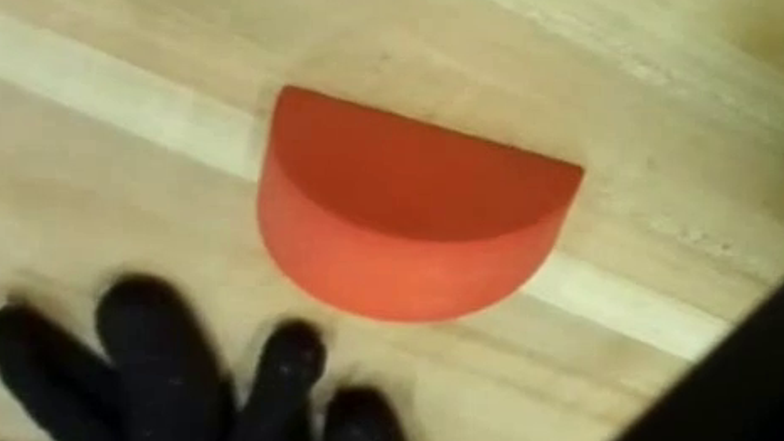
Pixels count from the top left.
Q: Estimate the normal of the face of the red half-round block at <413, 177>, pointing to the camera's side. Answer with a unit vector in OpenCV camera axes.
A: [0.14, -0.57, -0.81]
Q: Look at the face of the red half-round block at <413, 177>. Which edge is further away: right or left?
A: right
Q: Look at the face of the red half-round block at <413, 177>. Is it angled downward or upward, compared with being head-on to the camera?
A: up
